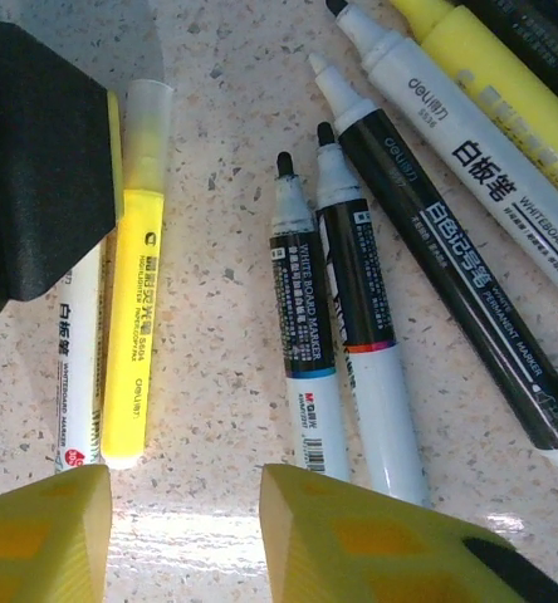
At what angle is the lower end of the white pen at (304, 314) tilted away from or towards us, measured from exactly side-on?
Away by 4 deg
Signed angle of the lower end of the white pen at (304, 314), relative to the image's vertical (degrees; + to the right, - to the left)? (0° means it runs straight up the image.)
7
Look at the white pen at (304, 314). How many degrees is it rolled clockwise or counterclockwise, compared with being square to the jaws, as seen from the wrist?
CCW by 7 deg
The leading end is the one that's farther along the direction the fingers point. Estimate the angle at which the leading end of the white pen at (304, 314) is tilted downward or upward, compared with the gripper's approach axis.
Up by 65 deg
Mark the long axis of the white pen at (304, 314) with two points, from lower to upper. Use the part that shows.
(322, 481) and (285, 152)
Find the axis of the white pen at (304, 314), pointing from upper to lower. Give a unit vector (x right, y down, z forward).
(0.11, 0.99, 0.04)
